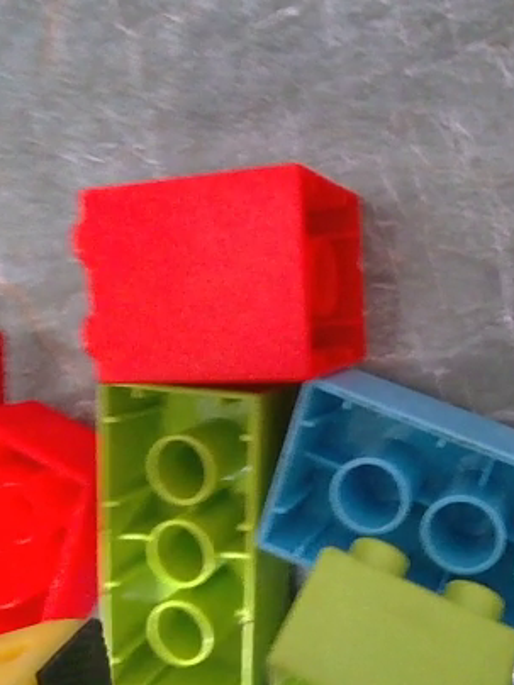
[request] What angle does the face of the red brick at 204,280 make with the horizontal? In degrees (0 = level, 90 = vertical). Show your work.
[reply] Normal (right, down, forward): (-0.41, 0.08, -0.91)
Up: (-0.41, 0.06, -0.91)
Result: 1°
